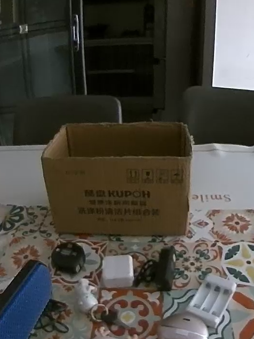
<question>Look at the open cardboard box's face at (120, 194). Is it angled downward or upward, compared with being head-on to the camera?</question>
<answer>downward</answer>
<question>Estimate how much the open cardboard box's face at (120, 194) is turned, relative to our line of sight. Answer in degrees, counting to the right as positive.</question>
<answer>-9</answer>
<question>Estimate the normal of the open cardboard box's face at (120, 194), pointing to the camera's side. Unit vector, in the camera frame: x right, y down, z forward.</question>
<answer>x=-0.11, y=0.51, z=-0.85</answer>
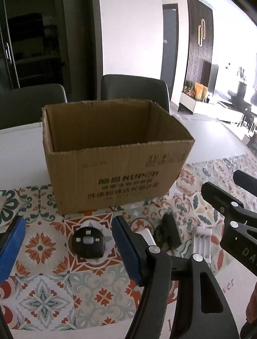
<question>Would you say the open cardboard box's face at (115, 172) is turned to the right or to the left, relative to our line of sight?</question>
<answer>to the right</answer>
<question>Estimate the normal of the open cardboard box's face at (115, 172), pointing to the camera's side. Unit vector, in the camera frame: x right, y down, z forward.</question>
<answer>x=0.35, y=0.72, z=-0.60</answer>
